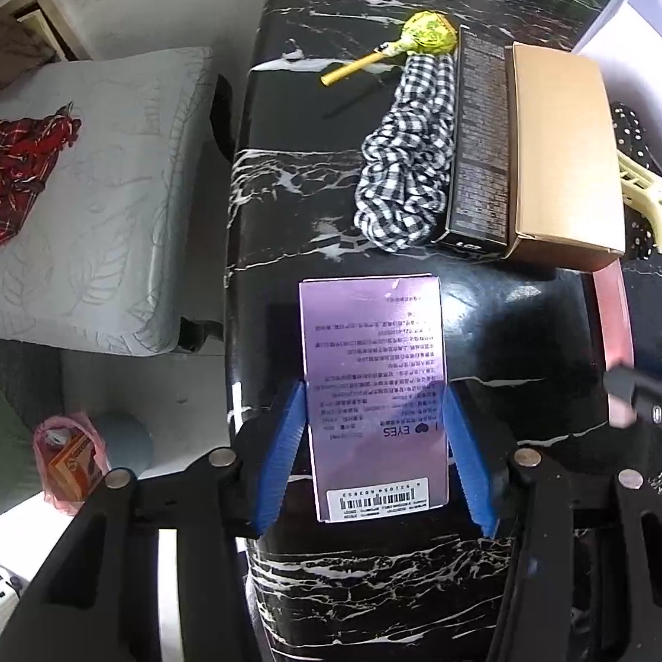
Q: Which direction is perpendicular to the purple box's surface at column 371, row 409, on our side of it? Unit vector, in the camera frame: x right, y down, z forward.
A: (0.04, 0.06, -1.00)
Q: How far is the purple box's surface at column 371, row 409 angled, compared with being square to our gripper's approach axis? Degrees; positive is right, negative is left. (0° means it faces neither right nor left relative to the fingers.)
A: 8
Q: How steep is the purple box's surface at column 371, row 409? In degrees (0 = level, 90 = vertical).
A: 4°
